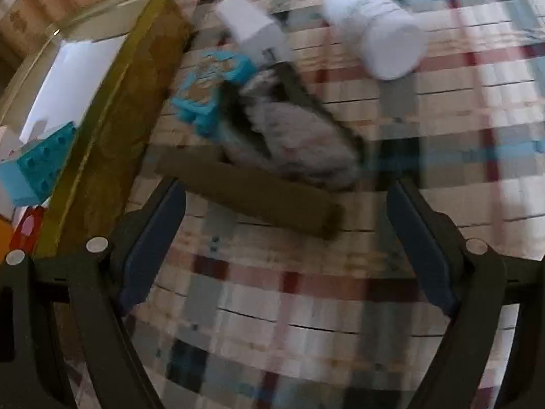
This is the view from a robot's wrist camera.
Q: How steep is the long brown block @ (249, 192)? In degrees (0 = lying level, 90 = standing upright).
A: 1 degree
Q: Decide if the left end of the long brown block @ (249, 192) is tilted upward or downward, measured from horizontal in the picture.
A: up
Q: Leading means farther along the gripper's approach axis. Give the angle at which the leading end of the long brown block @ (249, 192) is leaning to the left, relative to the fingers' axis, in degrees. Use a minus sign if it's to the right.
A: 59
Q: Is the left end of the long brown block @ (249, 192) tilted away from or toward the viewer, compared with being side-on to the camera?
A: away
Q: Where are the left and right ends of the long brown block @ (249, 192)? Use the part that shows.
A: (157, 156) and (343, 221)
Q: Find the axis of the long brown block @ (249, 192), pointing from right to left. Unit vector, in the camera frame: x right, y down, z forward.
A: x=-0.83, y=-0.28, z=0.47
